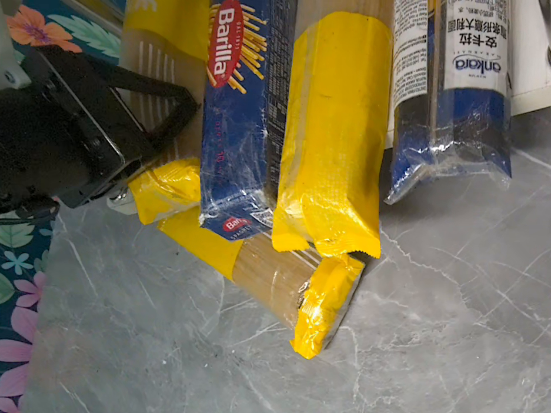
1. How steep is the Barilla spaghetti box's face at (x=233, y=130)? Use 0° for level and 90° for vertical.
7°
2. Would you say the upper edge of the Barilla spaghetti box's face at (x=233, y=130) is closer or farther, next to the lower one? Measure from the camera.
farther
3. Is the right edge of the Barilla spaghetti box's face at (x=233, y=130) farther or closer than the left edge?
closer
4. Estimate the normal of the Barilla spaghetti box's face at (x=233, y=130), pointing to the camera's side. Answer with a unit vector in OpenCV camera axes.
(-0.66, -0.34, -0.66)
